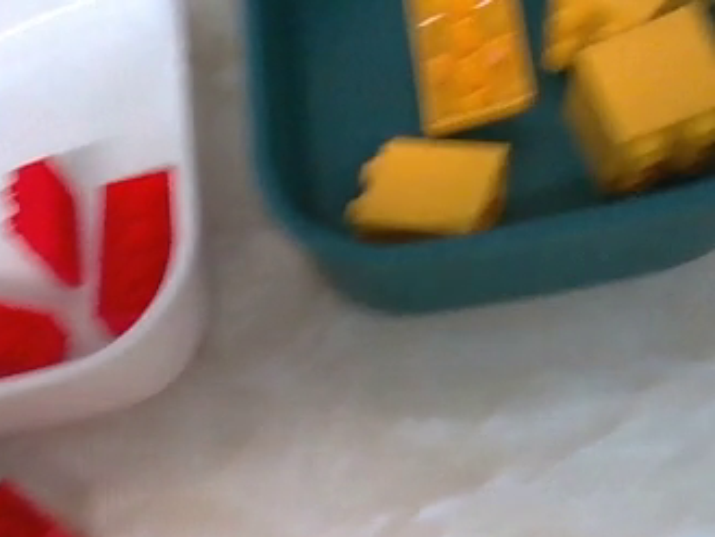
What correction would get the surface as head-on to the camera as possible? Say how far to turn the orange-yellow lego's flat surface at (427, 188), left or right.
Turn it 4 degrees right
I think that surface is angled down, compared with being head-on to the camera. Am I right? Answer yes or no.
No
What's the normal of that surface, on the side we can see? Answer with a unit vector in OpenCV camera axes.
[-0.11, -0.49, -0.86]
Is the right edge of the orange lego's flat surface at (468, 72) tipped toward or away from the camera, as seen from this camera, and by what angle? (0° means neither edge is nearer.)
7 degrees toward the camera
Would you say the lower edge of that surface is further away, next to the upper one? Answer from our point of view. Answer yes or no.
No
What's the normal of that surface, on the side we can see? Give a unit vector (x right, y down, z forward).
[-0.17, -0.41, -0.90]
